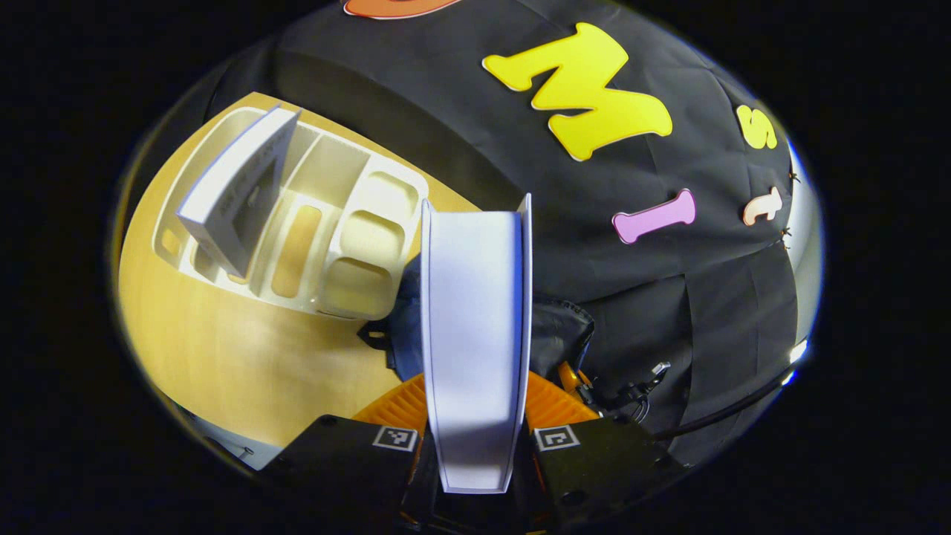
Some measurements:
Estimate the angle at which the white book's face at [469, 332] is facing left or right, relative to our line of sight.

0 deg

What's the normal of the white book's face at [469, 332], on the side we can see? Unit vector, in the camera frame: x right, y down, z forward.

[0.03, -0.07, -1.00]

